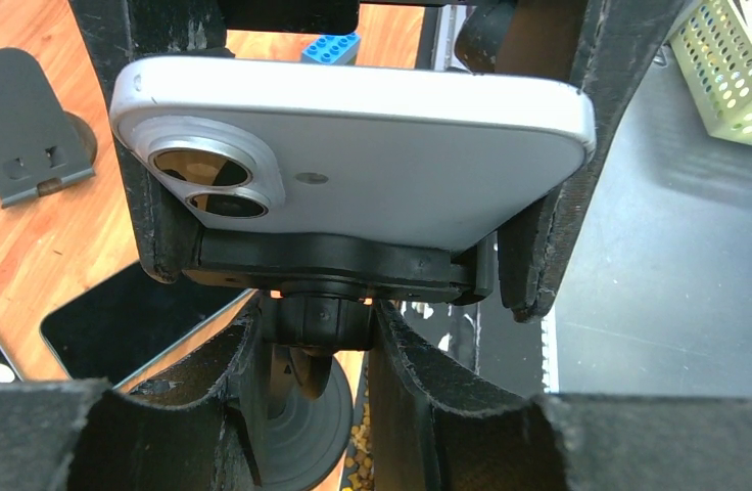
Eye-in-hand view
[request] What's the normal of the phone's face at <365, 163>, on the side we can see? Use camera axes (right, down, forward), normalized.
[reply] (-0.02, 0.95, -0.30)
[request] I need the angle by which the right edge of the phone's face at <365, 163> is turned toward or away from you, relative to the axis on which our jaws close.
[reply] toward by 3°
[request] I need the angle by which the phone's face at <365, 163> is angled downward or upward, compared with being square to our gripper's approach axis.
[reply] down by 22°
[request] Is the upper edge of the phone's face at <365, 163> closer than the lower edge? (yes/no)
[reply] yes
